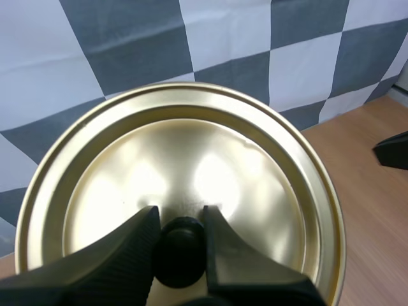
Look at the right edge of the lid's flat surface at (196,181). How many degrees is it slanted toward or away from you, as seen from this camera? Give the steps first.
Normal (right, down, forward): (-0.01, -0.13, -0.99)
Result: 2° toward.

